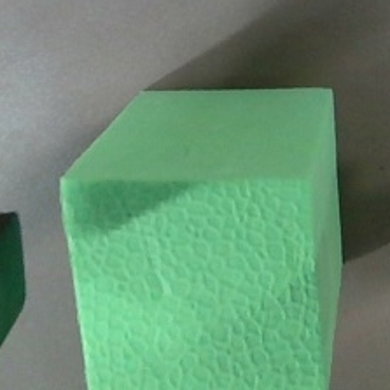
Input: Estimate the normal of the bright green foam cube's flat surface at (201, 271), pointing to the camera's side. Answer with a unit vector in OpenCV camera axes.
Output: x=-0.21, y=0.46, z=-0.86
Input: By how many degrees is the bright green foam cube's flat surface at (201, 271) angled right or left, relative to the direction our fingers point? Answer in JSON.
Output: {"direction": "left", "degrees": 7}
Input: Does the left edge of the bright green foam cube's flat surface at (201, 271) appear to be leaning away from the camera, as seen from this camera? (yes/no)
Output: Yes.
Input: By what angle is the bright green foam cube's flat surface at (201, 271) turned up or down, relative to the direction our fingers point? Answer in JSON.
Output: {"direction": "down", "degrees": 3}
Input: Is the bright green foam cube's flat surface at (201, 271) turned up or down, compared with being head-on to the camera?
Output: Down.
